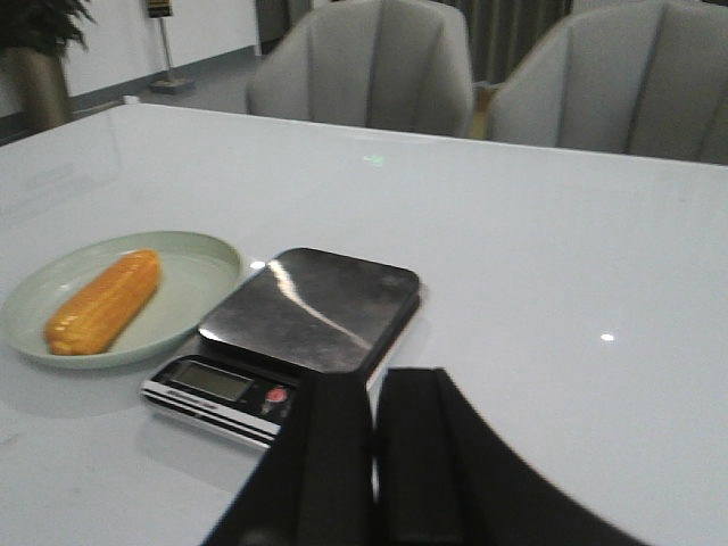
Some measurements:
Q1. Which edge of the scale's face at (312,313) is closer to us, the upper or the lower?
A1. Lower.

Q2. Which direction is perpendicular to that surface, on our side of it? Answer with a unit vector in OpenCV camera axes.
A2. x=-0.04, y=-0.84, z=-0.54

